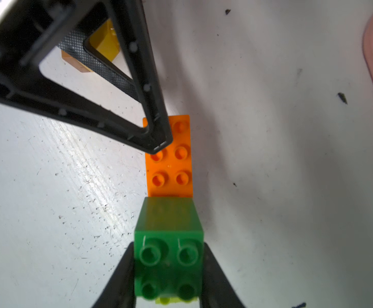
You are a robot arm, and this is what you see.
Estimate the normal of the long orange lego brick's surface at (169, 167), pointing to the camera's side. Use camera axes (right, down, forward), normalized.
[0.11, -0.04, -0.99]
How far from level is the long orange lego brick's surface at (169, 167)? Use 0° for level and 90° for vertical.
9 deg
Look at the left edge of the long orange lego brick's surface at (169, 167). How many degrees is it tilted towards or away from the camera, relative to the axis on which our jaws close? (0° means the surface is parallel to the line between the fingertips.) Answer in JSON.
{"direction": "none", "degrees": 0}
